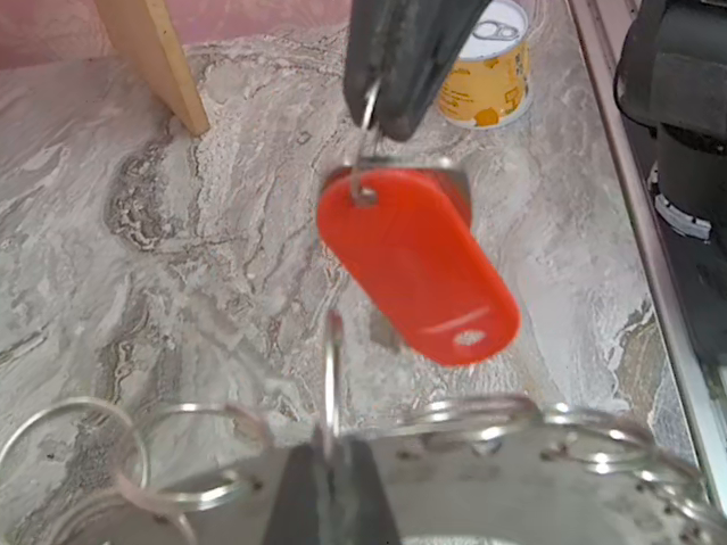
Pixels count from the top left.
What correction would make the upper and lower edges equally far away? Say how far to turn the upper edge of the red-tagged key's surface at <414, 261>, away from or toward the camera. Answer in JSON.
{"turn": "away", "degrees": 47}
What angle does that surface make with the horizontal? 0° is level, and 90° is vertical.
87 degrees
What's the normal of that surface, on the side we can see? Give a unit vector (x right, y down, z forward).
x=-0.04, y=0.74, z=-0.68
